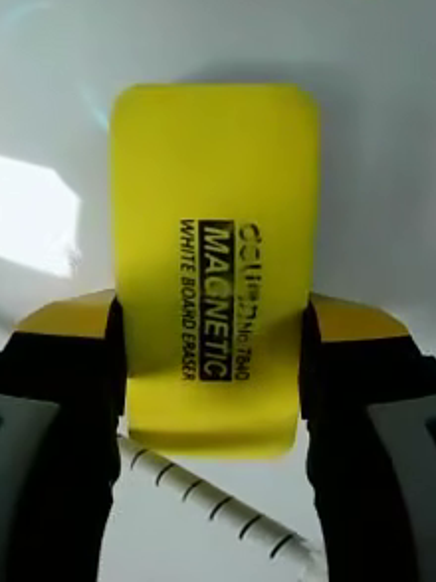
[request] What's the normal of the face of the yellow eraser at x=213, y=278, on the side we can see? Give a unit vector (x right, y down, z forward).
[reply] x=0.00, y=0.39, z=-0.92
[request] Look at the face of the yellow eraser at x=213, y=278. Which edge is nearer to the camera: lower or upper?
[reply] The upper edge
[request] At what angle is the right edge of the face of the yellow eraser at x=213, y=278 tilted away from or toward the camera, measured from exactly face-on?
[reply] Toward the camera by 1 degree
